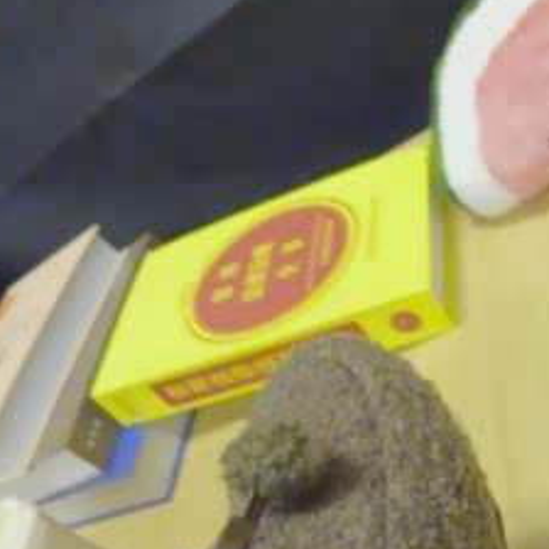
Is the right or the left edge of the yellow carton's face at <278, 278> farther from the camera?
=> The left edge.
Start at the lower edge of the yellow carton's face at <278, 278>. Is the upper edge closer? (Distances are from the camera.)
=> No.
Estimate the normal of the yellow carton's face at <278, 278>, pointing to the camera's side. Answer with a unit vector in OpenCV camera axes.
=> [-0.53, -0.64, -0.56]
